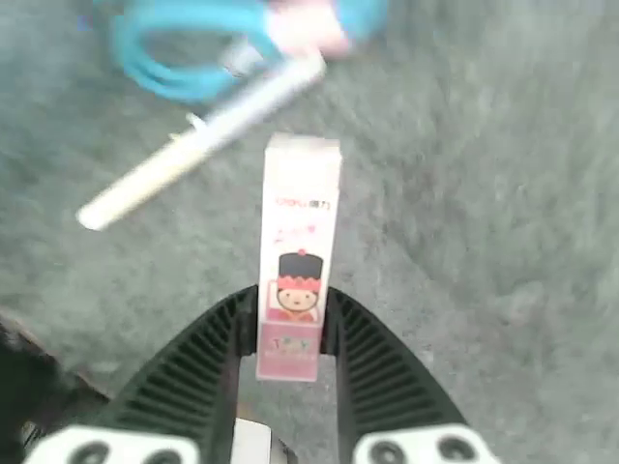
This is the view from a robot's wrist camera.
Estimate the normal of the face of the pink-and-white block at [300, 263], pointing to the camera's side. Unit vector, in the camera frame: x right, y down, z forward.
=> [-0.06, 0.35, -0.94]
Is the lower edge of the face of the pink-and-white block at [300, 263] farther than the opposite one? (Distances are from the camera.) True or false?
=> True.
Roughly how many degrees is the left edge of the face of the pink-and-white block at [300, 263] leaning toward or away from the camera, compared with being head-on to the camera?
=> Away by 5°.
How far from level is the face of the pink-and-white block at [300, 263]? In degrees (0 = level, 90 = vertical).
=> 7°.
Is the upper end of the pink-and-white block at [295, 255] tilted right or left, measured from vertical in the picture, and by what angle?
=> Right by 4°.
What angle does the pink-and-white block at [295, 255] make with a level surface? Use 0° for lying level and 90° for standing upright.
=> 5°.
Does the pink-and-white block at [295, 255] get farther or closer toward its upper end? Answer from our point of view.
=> Closer.
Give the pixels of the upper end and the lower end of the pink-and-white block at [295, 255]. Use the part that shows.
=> [303, 135] and [287, 380]
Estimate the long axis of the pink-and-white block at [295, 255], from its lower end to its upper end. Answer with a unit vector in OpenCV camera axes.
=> [0.07, -0.93, -0.35]
